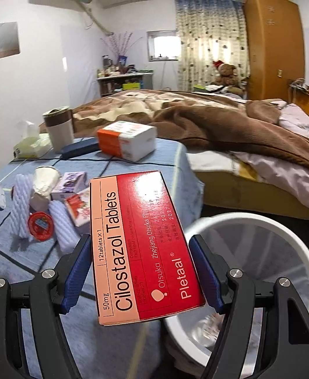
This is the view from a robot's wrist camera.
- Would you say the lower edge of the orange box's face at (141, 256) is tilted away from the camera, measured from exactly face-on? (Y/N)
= N
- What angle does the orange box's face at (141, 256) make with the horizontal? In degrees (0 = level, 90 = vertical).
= 11 degrees.
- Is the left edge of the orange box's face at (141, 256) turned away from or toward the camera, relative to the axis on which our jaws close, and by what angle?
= 0 degrees.
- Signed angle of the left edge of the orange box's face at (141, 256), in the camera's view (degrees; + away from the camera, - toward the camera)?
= -1
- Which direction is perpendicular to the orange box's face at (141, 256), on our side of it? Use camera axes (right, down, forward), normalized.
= [0.07, -0.67, -0.74]
